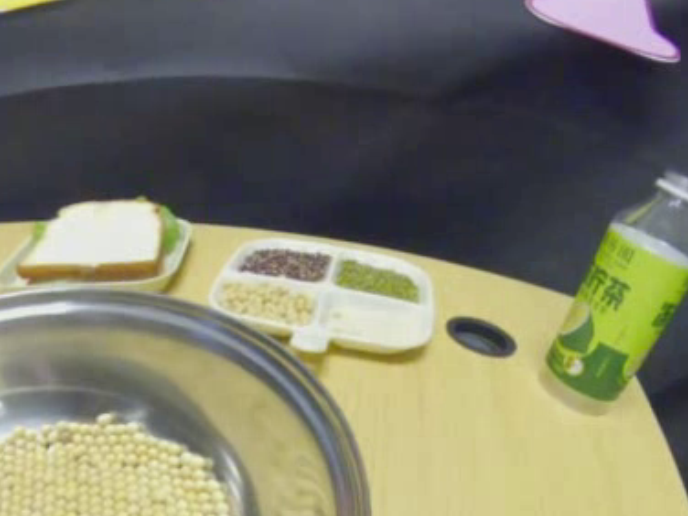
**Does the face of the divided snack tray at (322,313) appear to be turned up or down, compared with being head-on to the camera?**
Up.

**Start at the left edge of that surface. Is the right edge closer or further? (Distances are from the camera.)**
Further.

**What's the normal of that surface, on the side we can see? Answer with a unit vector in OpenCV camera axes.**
(0.17, -0.90, -0.39)

